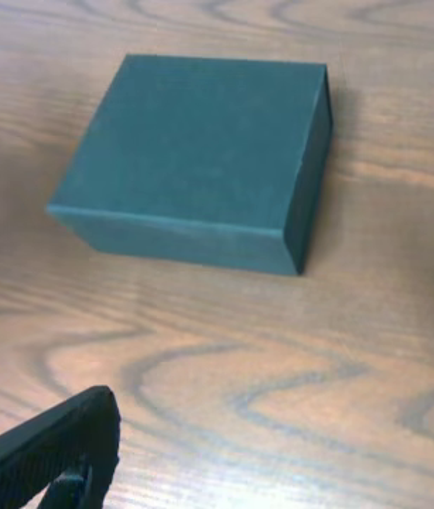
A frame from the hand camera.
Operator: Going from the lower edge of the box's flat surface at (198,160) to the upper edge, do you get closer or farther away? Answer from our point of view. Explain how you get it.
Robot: Normal (right, down, forward): [-0.31, -0.43, -0.85]
Result: farther away
